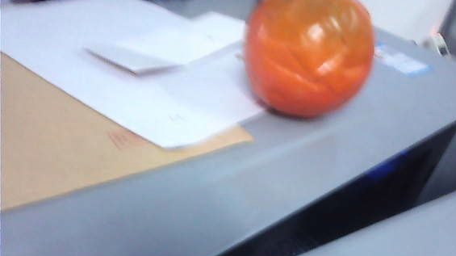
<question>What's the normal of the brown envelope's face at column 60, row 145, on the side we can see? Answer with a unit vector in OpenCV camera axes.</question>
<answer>x=0.12, y=-0.83, z=-0.54</answer>
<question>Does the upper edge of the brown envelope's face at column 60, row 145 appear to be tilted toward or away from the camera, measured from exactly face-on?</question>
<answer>Away from the camera</answer>
